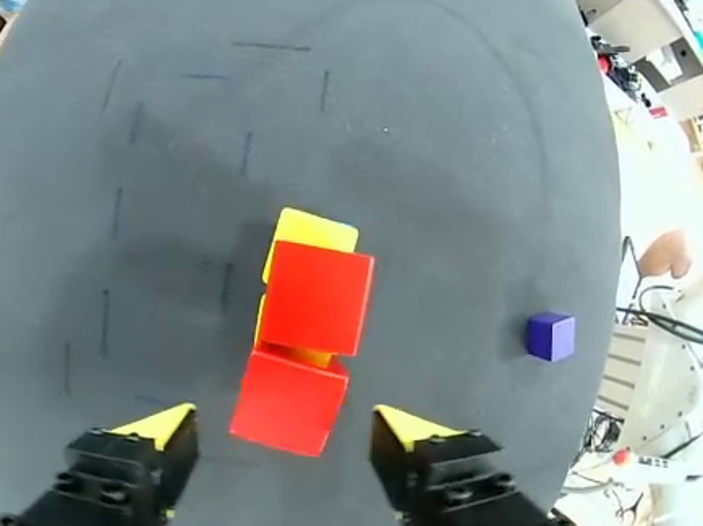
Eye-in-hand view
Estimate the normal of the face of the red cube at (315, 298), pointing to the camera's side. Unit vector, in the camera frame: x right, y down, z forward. (0.23, -0.08, -0.97)
